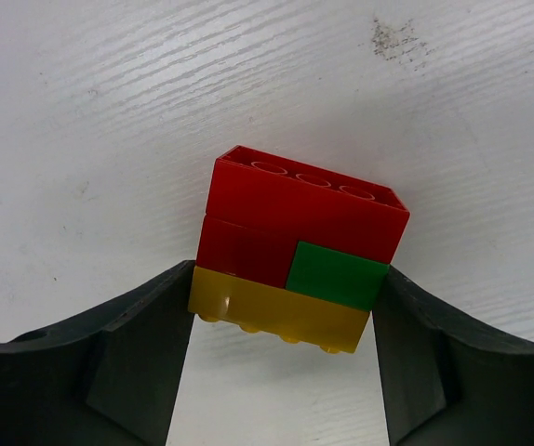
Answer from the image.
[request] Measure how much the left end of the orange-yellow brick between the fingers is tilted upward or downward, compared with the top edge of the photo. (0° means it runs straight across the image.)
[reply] 14 degrees upward.
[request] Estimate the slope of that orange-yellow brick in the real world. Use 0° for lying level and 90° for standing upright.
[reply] 0 degrees.
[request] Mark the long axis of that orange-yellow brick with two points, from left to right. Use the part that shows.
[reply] (x=188, y=290) and (x=364, y=334)
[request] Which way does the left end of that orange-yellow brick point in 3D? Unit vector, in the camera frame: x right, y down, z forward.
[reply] (-0.97, -0.26, 0.02)
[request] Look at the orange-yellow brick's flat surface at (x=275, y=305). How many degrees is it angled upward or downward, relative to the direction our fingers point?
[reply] 34 degrees upward.
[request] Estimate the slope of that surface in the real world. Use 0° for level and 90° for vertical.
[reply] 3 degrees.
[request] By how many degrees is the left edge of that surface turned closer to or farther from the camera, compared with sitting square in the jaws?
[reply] 1 degree farther from the camera.
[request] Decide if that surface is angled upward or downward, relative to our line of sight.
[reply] Downward.
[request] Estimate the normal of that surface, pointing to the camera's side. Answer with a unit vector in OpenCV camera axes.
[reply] (-0.10, 0.27, -0.96)
